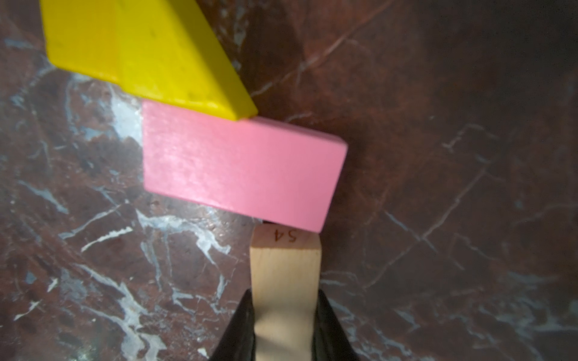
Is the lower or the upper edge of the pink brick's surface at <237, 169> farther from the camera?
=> the lower edge
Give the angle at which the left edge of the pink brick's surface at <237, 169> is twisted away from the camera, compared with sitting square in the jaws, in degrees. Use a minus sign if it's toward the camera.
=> 3
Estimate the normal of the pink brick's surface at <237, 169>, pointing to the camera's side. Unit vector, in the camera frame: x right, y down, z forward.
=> x=-0.04, y=0.34, z=-0.94
